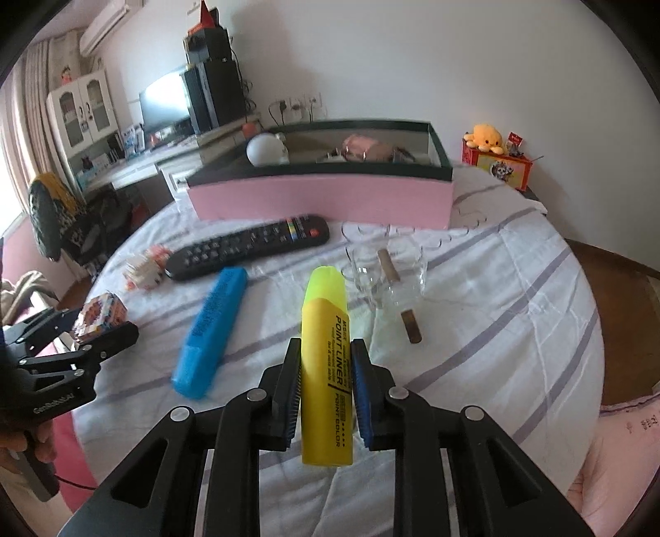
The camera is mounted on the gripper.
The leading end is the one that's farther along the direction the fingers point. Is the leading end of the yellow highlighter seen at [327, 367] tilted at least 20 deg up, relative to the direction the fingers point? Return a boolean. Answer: true
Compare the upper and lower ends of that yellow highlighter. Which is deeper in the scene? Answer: upper
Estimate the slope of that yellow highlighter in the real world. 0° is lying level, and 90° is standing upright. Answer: 8 deg
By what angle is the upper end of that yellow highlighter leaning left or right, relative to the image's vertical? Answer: 1 deg left
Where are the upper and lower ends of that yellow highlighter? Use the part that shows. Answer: [325, 266] and [329, 466]
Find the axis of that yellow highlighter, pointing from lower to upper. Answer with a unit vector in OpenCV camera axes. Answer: [-0.03, -0.76, 0.65]
